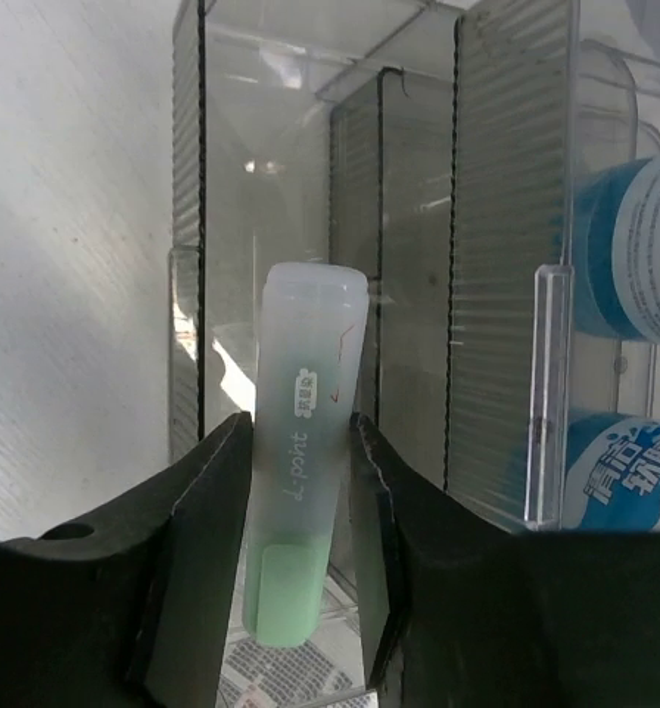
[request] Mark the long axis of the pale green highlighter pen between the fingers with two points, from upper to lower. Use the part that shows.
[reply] (321, 263) and (274, 646)
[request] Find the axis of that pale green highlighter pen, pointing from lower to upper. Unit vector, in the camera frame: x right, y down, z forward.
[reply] x=0.13, y=-0.93, z=-0.35
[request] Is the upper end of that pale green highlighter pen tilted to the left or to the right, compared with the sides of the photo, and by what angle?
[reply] Right by 7°.
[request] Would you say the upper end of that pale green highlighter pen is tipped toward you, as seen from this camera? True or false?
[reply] True.
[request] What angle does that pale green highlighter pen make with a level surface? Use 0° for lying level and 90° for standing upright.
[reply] 17°.
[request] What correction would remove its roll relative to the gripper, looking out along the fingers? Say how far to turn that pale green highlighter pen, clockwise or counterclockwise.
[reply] Turn it CCW by 8°.
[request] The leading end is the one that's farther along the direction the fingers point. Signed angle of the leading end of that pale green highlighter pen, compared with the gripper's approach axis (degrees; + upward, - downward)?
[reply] 60
